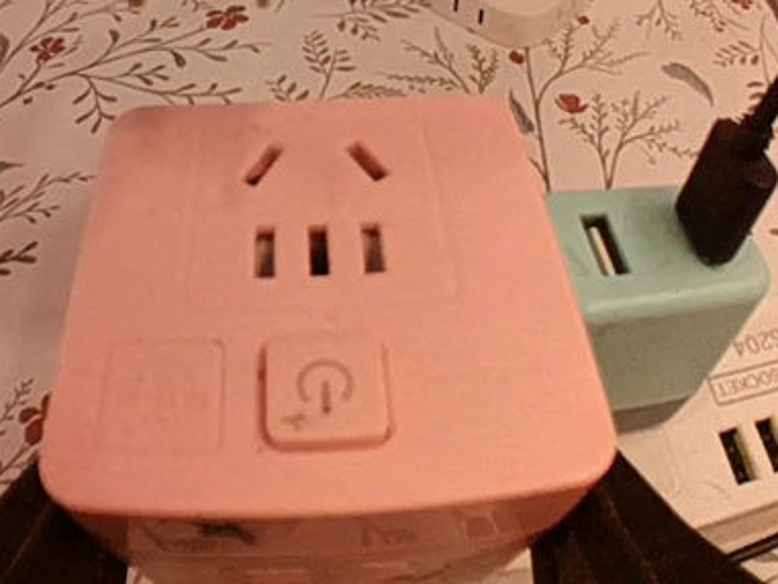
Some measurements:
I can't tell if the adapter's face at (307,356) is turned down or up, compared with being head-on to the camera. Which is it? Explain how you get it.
Normal (right, down, forward): [0.05, -0.54, -0.84]
Result: up
